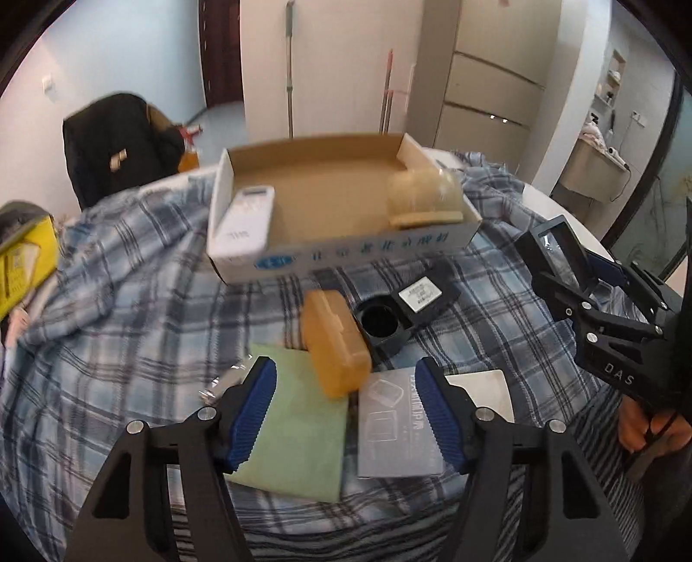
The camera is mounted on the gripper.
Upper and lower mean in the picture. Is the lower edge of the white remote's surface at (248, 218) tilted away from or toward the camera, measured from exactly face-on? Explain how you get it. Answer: Normal (right, down, forward): [0.05, -0.81, -0.59]
Result: Toward.
